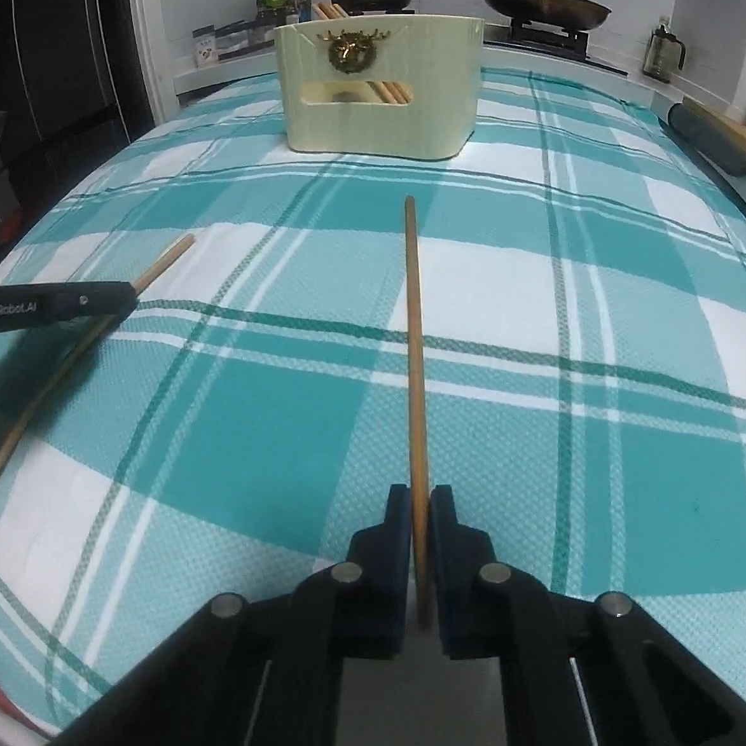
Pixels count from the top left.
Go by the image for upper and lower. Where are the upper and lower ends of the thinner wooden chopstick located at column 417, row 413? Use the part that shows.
column 409, row 196 and column 425, row 629
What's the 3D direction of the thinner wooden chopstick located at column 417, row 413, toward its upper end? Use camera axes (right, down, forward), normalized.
(0.04, -0.78, 0.63)
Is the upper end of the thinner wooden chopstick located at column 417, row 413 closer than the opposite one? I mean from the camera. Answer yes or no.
No
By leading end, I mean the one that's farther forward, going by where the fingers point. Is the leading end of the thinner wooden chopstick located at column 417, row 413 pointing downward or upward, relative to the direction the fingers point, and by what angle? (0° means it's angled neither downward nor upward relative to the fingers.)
39° up
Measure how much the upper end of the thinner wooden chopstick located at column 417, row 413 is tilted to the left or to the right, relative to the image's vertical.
2° left
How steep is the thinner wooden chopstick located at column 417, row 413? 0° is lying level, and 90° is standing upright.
3°
